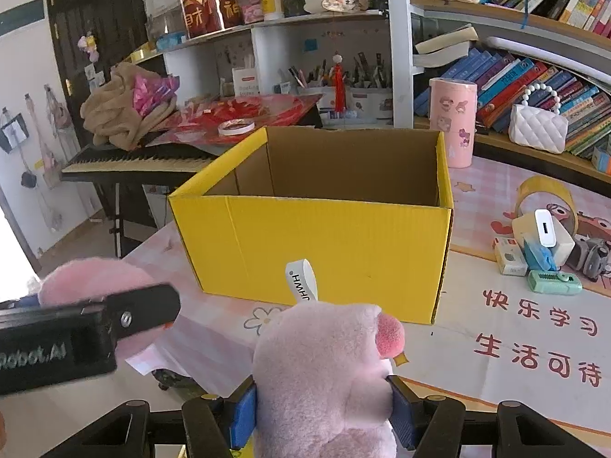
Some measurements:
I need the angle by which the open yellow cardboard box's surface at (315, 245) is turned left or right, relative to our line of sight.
Left by 21 deg.

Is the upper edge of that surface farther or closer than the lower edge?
Closer.

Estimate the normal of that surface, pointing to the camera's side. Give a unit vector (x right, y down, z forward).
(-0.32, 0.52, -0.79)

